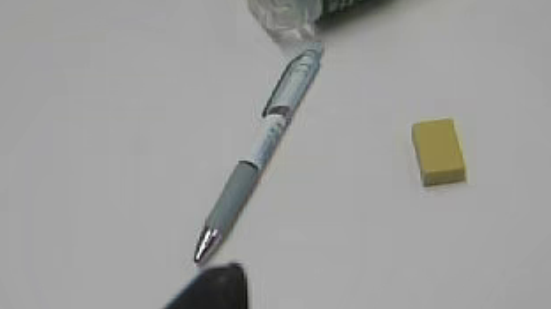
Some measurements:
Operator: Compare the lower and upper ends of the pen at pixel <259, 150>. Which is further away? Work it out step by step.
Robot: Ends: upper <316, 41>; lower <198, 264>
Axis, lower to upper (right, down, forward): [0.37, -0.73, 0.57]
Result: upper
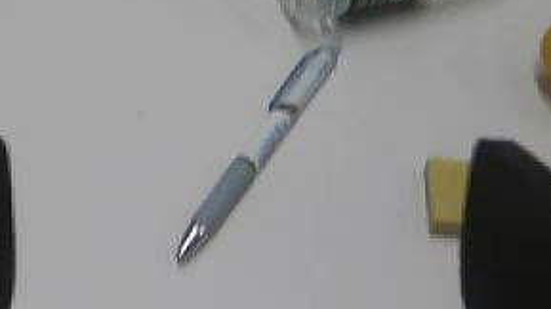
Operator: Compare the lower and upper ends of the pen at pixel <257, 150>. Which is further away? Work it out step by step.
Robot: Ends: upper <333, 42>; lower <178, 263>
Axis, lower to upper (right, down, forward): [0.48, -0.68, 0.55]
Result: upper
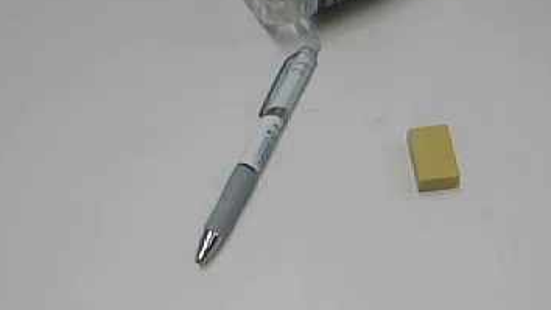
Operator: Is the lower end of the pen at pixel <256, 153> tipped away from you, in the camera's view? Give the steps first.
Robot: Ends: lower <201, 265>; upper <310, 39>
Axis, upper to lower (right, down, forward): [-0.37, 0.77, -0.52]
Result: no
